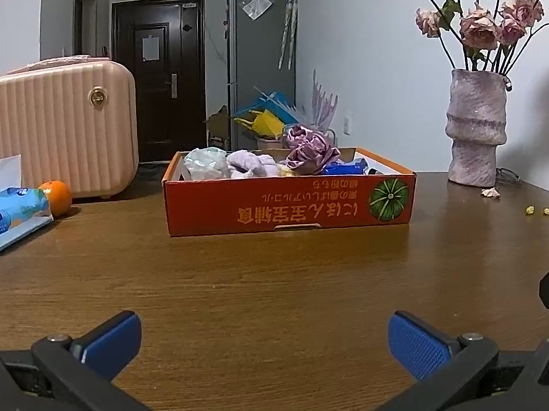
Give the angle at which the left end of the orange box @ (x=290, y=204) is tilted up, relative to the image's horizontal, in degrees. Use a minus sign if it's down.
-4

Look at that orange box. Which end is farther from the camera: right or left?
right

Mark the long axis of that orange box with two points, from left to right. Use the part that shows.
(x=164, y=213) and (x=417, y=196)

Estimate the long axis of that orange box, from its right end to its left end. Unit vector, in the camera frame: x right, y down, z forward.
x=-0.98, y=0.07, z=-0.19

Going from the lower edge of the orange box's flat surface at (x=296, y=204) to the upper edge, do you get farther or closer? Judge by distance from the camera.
closer

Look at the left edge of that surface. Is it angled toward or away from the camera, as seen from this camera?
toward

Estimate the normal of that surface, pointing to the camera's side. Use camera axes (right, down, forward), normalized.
x=0.16, y=0.34, z=-0.92

